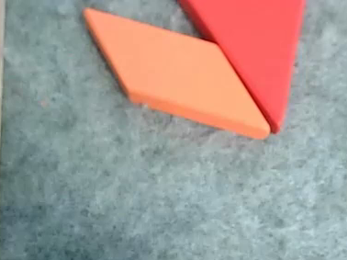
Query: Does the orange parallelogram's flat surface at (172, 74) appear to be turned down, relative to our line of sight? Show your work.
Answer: Normal (right, down, forward): x=0.03, y=-0.36, z=-0.93
Result: No
